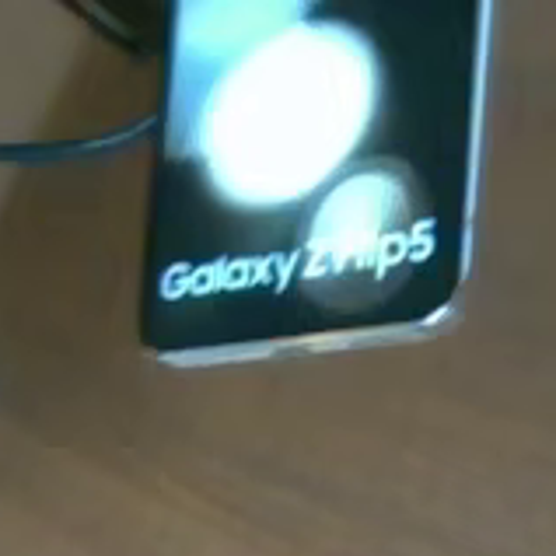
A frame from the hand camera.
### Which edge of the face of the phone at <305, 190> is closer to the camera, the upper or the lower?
lower

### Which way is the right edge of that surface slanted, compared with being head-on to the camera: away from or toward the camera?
toward

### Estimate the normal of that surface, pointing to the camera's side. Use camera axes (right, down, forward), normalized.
x=-0.52, y=-0.35, z=-0.78

